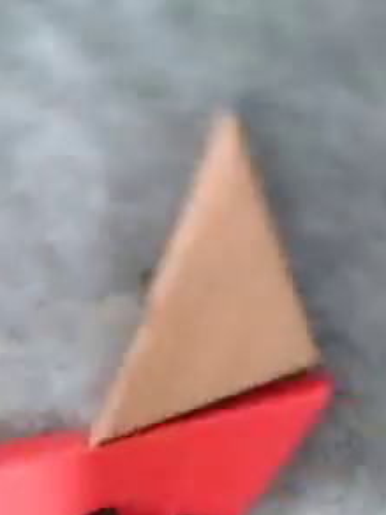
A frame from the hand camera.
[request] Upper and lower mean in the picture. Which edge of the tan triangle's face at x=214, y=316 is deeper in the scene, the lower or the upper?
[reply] the lower edge
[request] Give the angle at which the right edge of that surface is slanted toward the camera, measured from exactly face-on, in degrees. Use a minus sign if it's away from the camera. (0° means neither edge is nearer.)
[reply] -6
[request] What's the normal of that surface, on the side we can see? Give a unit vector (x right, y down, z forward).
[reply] x=0.07, y=0.32, z=-0.94
